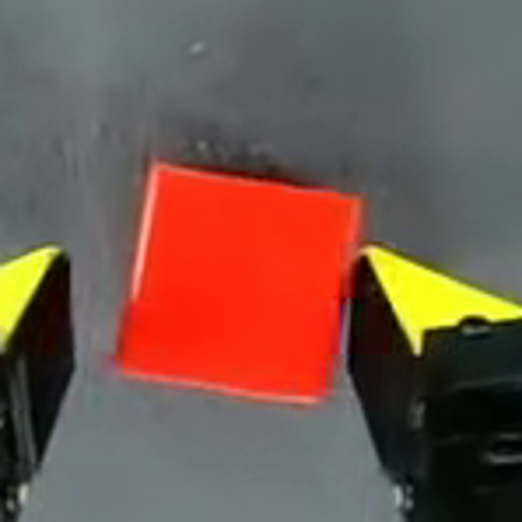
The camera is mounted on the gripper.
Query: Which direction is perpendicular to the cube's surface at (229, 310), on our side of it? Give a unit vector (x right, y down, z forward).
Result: x=0.00, y=0.29, z=-0.96
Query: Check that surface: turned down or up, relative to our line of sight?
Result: down
